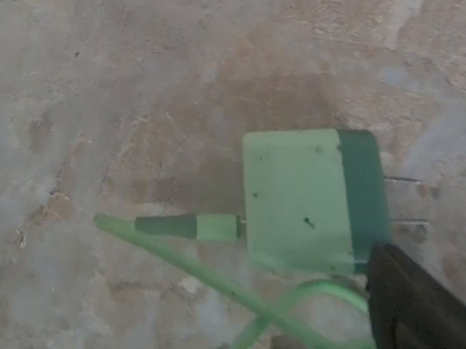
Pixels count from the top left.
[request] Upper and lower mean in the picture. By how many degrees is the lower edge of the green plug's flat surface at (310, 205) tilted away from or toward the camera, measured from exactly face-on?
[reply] toward by 1°
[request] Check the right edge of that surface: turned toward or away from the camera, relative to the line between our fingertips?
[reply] toward
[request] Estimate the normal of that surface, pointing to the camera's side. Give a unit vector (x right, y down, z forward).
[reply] [-0.10, -0.07, -0.99]
